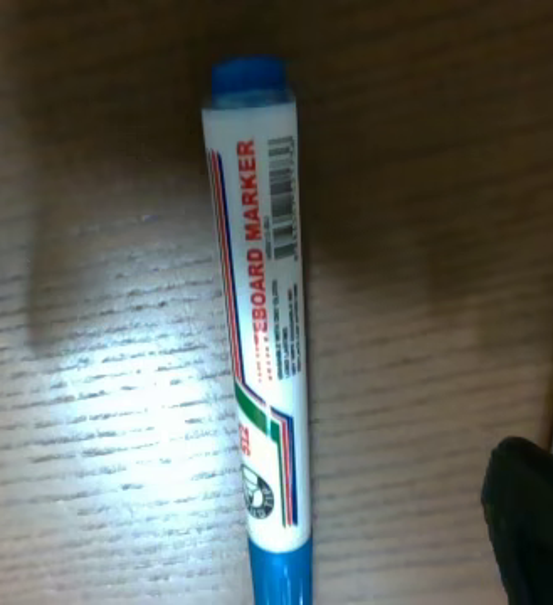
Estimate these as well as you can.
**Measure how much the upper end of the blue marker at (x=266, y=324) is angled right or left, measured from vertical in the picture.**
3 degrees left

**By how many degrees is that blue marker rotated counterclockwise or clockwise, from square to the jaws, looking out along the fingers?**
5 degrees counterclockwise

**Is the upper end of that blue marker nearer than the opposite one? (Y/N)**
Y

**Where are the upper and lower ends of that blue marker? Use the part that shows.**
(x=252, y=57) and (x=280, y=604)

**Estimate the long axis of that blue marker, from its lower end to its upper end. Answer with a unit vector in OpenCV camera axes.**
x=-0.04, y=-0.92, z=-0.38

